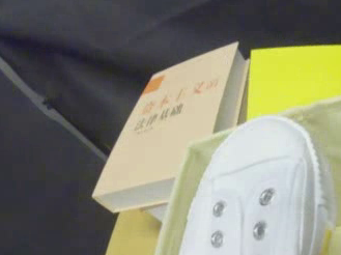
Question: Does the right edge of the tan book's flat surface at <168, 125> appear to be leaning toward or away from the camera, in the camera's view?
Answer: Toward the camera.

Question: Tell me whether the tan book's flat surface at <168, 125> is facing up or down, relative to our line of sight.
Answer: Up.

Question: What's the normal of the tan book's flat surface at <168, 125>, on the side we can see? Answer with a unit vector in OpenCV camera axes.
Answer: (-0.59, -0.65, -0.48)

